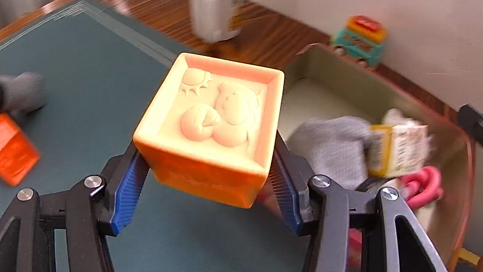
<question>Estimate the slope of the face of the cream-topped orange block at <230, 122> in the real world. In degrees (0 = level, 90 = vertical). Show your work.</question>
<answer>Normal (right, down, forward): x=0.10, y=-0.48, z=-0.87
Up: x=0.07, y=-0.56, z=-0.83
Result: 6 degrees.</answer>
